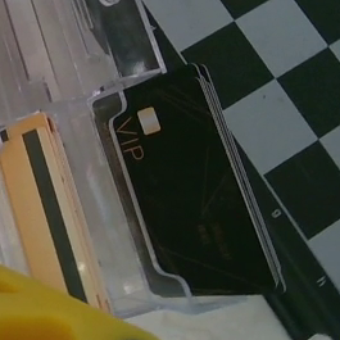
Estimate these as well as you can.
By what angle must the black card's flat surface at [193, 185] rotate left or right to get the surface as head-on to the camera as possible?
turn it right by 23 deg
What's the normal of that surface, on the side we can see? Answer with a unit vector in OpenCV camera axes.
[-0.42, 0.14, -0.90]
